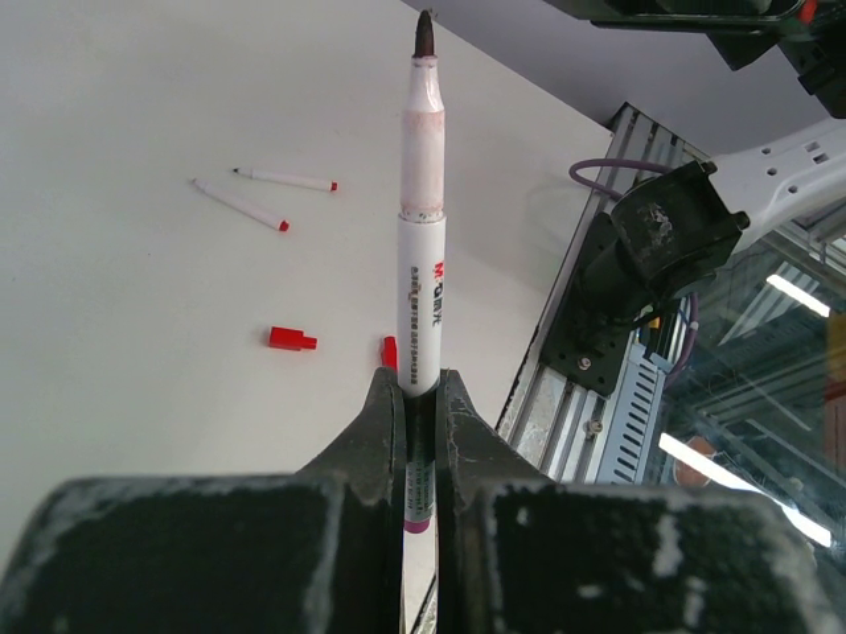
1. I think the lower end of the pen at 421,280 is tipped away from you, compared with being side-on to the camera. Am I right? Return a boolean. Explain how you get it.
Ends: lower 419,531; upper 423,11
Axis, upper to lower (right, down, forward): (-0.01, 0.88, 0.47)
Result: True
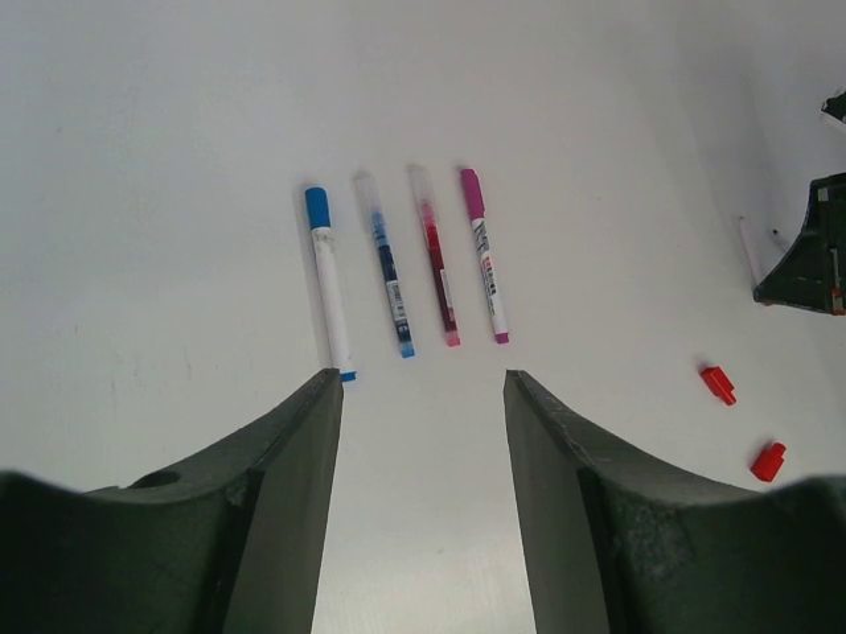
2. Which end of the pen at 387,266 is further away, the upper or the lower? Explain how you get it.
Ends: lower 409,357; upper 365,172
Axis, upper to lower (right, down, forward): (0.24, 0.95, -0.18)
Result: Upper
